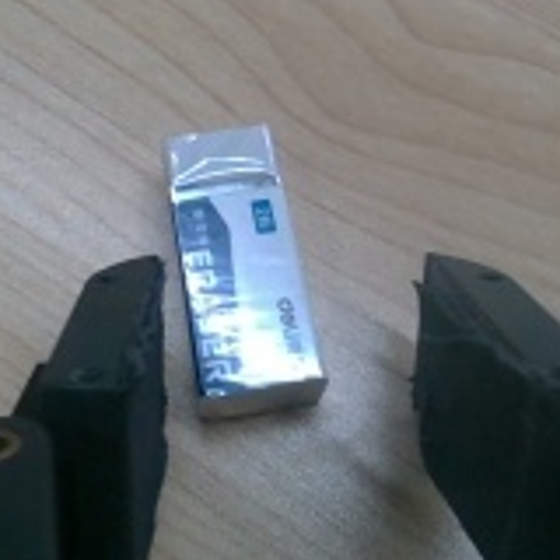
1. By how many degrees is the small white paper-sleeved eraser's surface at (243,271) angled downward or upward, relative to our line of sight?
upward by 25°
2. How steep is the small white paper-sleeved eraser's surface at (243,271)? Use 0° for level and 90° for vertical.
1°
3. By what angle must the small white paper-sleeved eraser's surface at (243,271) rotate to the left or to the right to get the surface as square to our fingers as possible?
turn it to the right by 2°
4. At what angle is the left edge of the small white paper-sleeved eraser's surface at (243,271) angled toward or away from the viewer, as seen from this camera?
0°
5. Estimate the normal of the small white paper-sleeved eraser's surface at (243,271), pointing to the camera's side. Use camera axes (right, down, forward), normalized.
[0.05, -0.40, -0.91]
